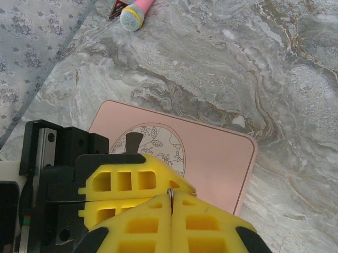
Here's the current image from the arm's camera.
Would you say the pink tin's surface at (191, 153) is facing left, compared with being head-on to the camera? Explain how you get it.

Normal (right, down, forward): [-0.37, -0.33, -0.87]
Result: Yes

